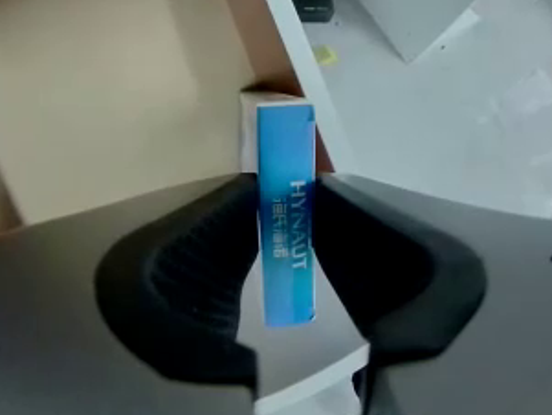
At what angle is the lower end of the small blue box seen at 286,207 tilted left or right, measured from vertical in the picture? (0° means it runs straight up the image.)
right by 2°
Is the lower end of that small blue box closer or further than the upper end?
further
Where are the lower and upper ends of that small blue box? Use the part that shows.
290,326 and 283,100
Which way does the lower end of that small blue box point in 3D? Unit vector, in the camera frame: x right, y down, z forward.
(0.04, 0.89, 0.45)
